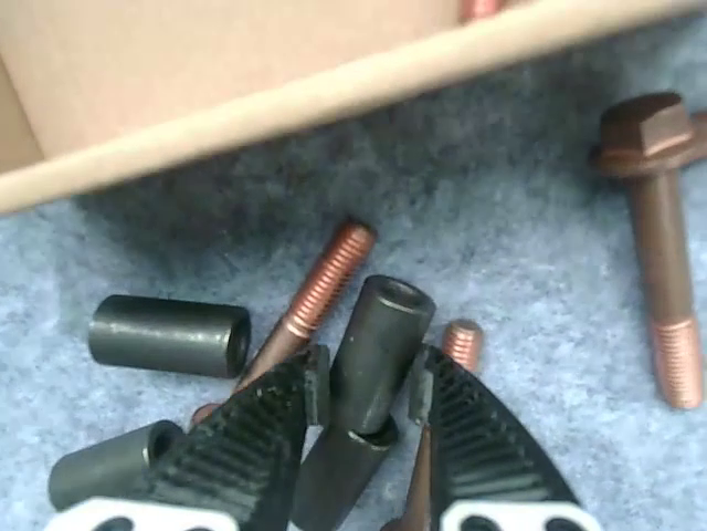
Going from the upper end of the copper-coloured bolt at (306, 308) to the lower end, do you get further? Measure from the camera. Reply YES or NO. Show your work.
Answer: Ends: lower (243, 396); upper (365, 225)
Axis, upper to lower (right, down, forward): [-0.57, 0.79, 0.23]
Result: YES
